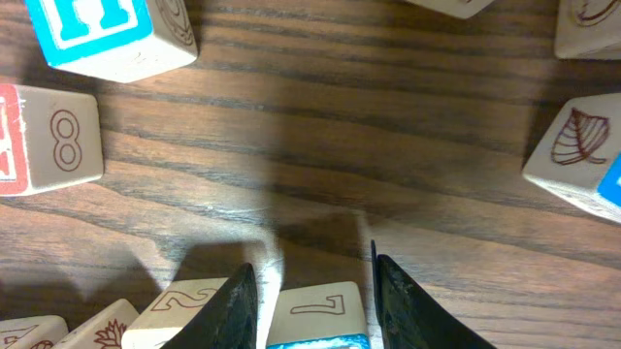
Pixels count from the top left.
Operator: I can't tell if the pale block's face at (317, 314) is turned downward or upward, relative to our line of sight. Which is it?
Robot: upward
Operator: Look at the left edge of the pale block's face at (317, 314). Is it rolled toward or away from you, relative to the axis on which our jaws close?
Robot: away from me
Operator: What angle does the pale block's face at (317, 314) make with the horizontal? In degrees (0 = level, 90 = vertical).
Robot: 88°
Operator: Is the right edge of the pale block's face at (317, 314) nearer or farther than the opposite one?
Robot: nearer
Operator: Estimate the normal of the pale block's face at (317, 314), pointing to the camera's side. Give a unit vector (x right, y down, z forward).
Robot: [-0.13, -0.98, -0.17]
